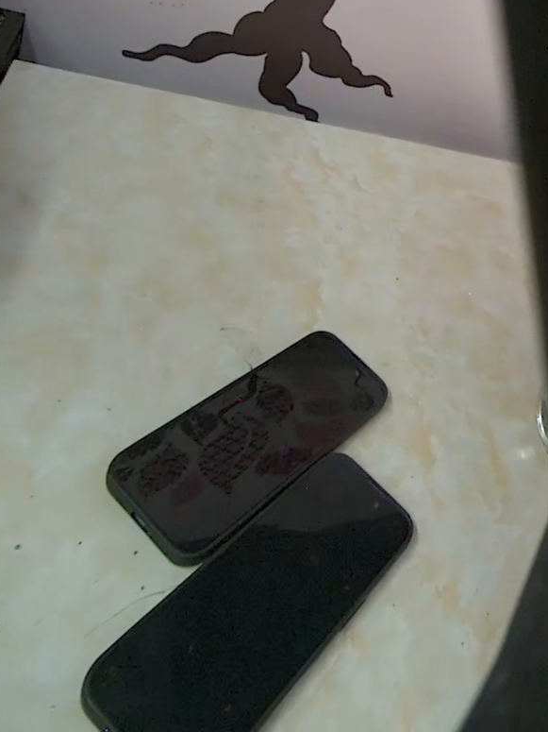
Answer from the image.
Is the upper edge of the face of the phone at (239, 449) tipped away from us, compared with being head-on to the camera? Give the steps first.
Normal (right, down, forward): x=0.20, y=-0.61, z=-0.77
Result: Yes.
